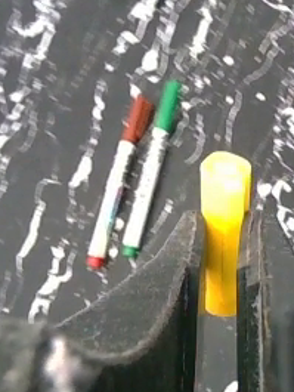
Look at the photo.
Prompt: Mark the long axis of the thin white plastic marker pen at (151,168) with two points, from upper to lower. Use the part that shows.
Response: (174,81) and (128,256)

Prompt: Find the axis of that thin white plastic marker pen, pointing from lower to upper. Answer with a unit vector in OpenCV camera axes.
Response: x=0.24, y=-0.95, z=0.19

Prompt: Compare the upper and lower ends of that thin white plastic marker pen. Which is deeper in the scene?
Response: Upper.

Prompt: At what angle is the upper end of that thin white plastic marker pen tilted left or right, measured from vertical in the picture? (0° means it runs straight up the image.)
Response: 15 deg right.

